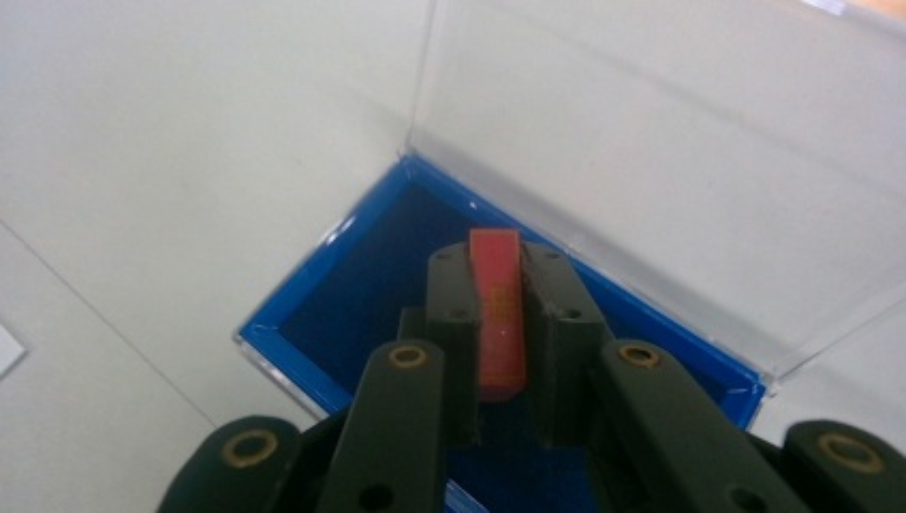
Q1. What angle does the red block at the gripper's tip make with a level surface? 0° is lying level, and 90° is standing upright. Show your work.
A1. Ends: lower (509, 400); upper (495, 228)
Axis, upper to lower (right, down, forward): x=0.03, y=0.89, z=-0.46
Up: x=-0.02, y=-0.40, z=-0.92
Result: 4 degrees

